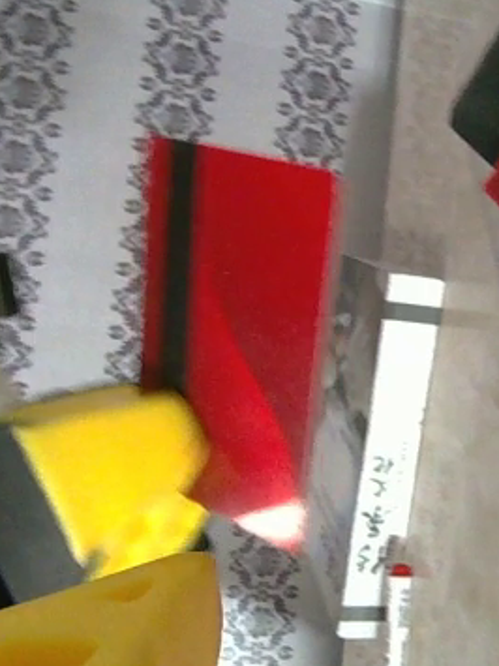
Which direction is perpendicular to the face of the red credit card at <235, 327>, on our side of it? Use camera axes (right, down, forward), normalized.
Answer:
x=-0.62, y=0.20, z=-0.76
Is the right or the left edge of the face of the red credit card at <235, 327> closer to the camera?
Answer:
the right edge
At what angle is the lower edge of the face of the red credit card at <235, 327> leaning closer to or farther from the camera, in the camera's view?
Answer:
14° farther from the camera
